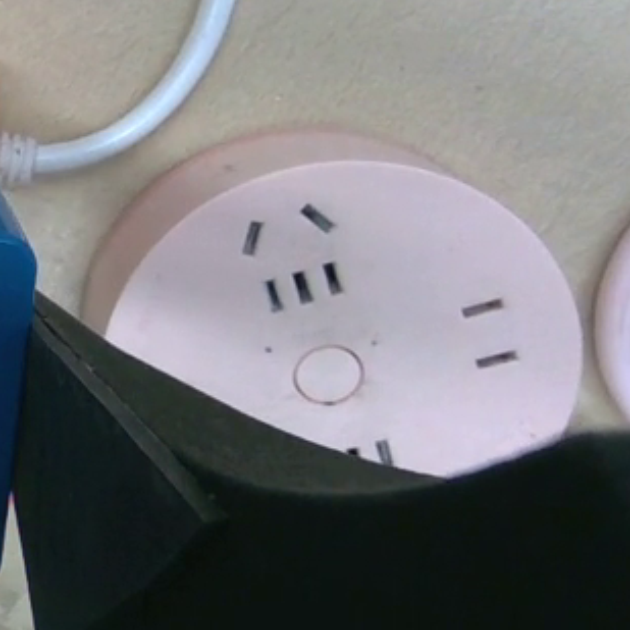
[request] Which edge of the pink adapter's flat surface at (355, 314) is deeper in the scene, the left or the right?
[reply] the right edge
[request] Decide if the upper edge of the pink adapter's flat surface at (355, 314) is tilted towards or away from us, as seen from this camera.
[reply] towards us
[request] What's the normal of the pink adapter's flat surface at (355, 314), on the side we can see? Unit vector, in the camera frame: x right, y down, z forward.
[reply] x=0.30, y=0.42, z=-0.86
